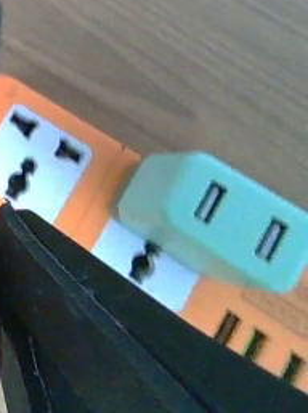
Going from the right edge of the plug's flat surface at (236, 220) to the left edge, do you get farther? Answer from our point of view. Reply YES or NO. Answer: NO
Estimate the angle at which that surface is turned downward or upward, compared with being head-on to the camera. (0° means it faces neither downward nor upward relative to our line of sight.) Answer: 1 deg upward
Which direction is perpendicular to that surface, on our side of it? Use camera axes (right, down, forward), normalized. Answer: (0.40, -0.02, -0.92)
